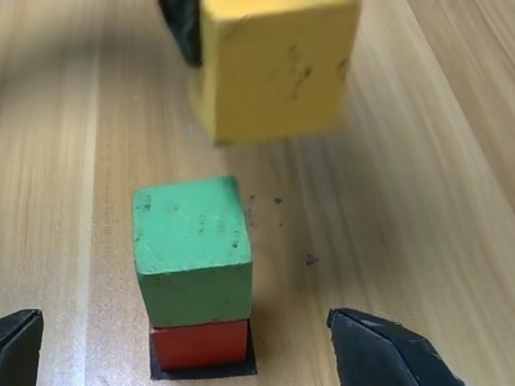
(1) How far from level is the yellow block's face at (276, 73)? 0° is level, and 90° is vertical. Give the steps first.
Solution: Normal (right, down, forward): (0.28, 0.55, -0.79)
Up: (0.04, -0.69, -0.72)
Result: 78 degrees
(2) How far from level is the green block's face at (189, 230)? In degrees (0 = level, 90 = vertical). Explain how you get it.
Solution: Normal (right, down, forward): (0.03, -0.67, -0.74)
Up: (0.04, -0.69, -0.72)
Result: 2 degrees
